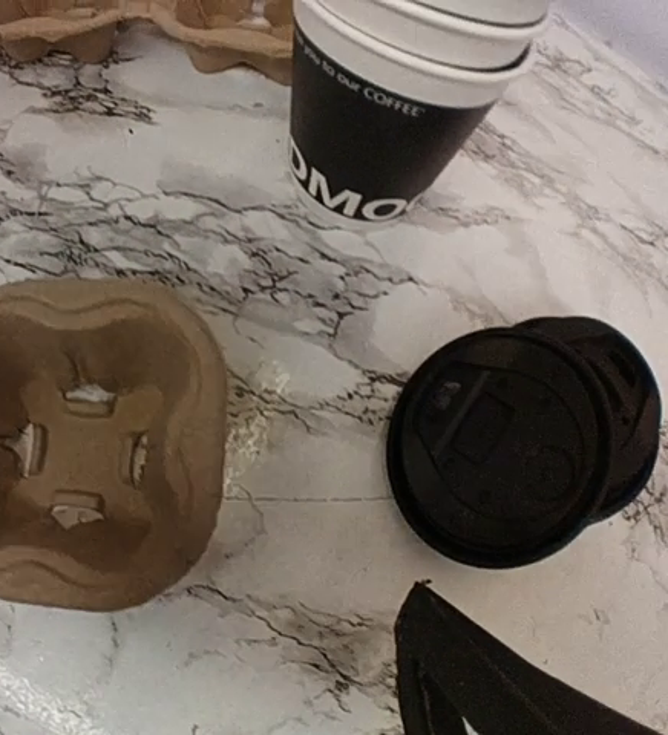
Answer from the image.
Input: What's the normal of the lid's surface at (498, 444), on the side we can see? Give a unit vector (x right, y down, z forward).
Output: x=-0.26, y=-0.26, z=-0.93
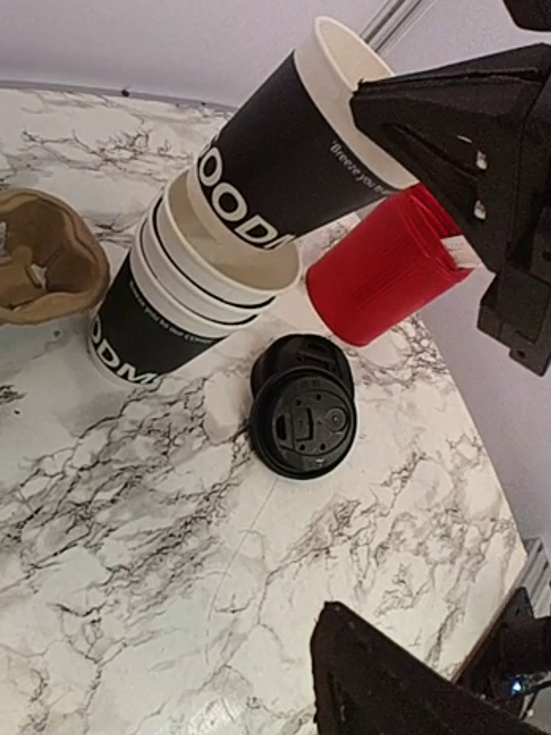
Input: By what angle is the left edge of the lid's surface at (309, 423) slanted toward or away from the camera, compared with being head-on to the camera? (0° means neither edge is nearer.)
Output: 27 degrees toward the camera.
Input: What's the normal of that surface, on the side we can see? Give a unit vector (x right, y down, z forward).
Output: x=0.39, y=-0.12, z=-0.91
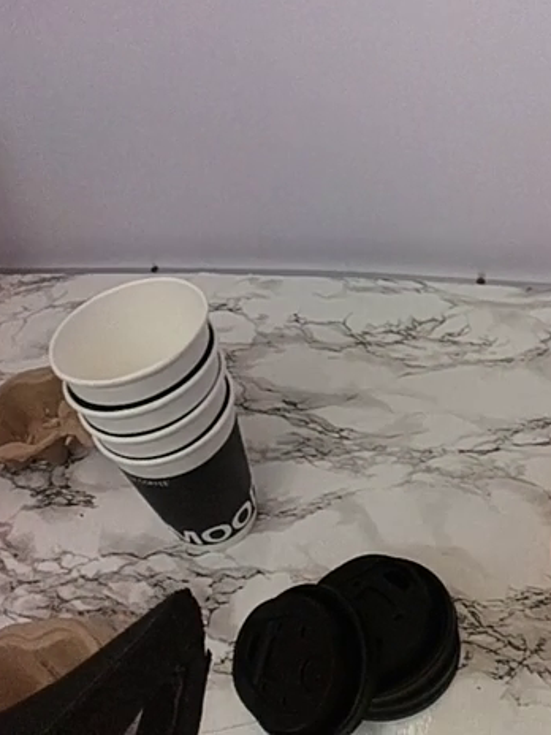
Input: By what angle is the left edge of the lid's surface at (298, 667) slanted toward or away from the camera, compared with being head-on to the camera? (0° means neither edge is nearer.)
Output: 44 degrees away from the camera.
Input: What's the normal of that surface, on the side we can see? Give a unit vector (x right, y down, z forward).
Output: x=-0.68, y=-0.52, z=-0.52
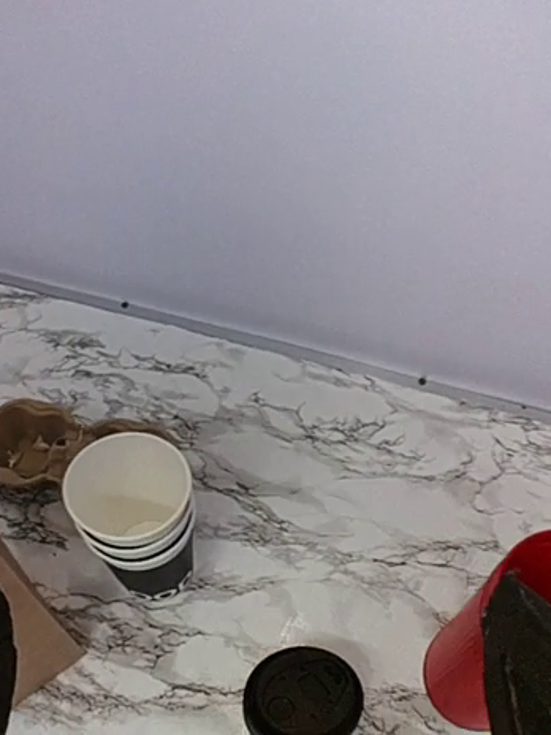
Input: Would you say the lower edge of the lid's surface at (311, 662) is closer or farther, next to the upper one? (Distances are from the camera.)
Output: Closer.
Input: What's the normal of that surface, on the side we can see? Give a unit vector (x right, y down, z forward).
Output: x=-0.01, y=-0.81, z=-0.59
